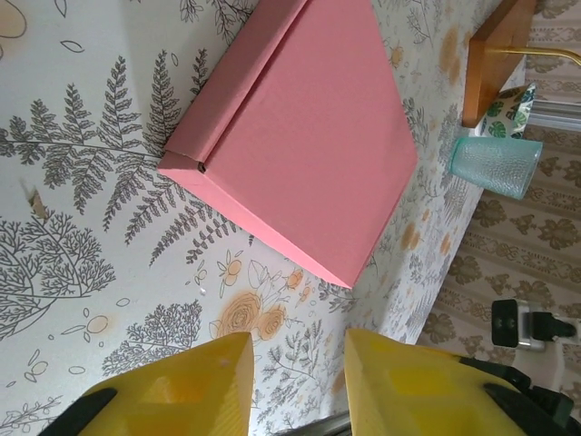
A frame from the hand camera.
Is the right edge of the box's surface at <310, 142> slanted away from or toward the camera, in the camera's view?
Away.
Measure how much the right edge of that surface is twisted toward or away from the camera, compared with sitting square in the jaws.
Away by 49 deg.
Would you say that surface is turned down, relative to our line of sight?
Yes.
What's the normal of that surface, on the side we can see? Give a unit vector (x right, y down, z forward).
[0.75, 0.30, -0.59]
